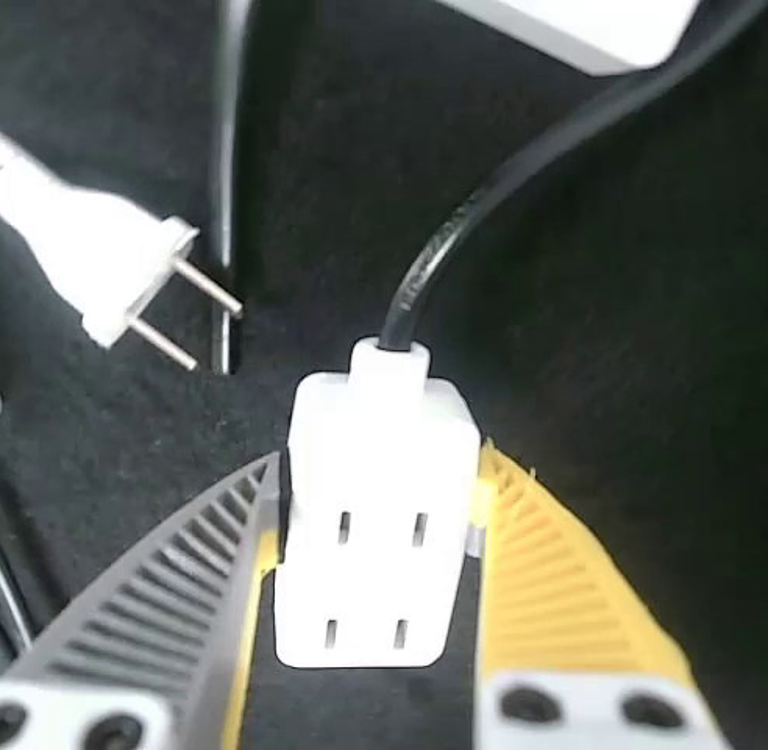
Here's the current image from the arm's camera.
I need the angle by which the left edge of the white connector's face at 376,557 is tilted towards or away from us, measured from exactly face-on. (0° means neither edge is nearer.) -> Towards us by 5 degrees.
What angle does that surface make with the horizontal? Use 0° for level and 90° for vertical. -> 3 degrees.
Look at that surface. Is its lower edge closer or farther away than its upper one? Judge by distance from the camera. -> Farther away.
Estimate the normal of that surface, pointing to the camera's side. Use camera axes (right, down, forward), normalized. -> [0.08, 0.36, -0.93]
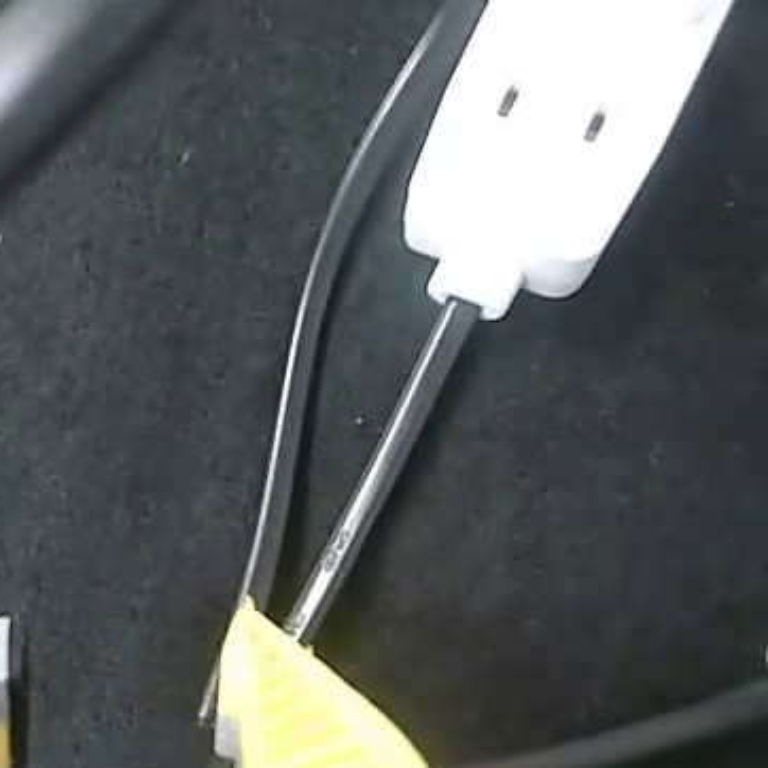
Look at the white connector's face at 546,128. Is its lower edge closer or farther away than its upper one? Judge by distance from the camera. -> Closer.
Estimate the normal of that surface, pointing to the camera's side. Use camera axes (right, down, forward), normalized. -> [0.01, -0.12, -0.99]
